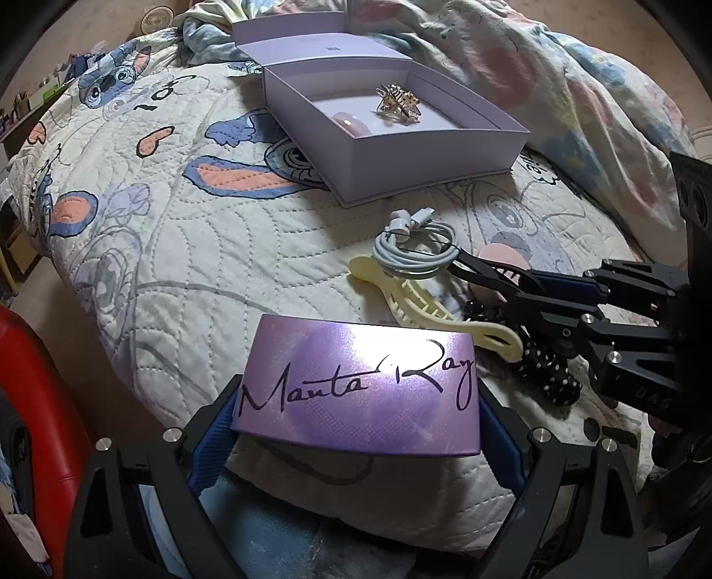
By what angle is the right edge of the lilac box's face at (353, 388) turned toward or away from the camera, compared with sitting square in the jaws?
1° toward the camera.
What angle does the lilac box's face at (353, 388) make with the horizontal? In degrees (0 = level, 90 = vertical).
13°.
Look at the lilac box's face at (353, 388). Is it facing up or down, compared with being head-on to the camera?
Up.
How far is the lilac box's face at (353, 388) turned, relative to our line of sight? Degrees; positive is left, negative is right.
0
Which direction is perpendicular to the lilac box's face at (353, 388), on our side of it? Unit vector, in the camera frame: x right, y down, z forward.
[0.00, -0.63, -0.78]
